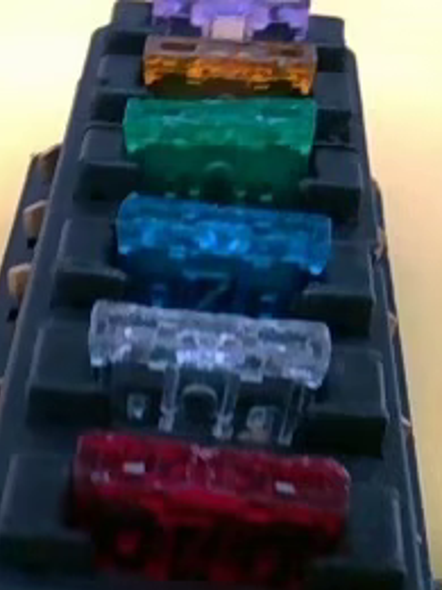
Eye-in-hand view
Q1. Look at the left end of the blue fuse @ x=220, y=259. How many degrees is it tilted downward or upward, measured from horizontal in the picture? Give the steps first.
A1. Ends: left x=114, y=246; right x=327, y=272
Result: 7 deg up

